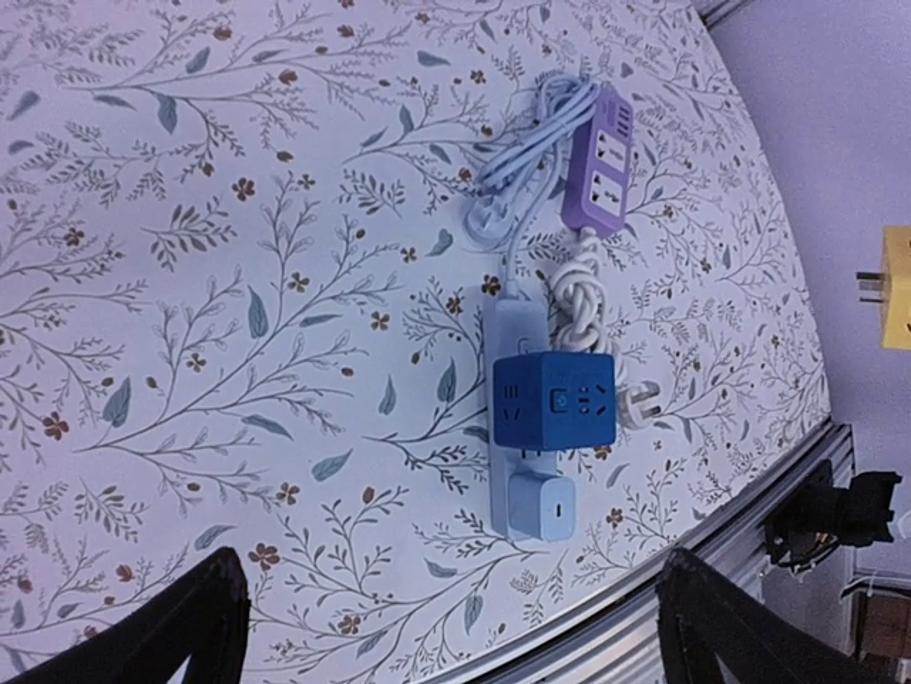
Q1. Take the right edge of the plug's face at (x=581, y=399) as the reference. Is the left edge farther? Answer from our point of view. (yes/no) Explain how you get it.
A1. Normal (right, down, forward): [0.41, -0.14, -0.90]
Result: No

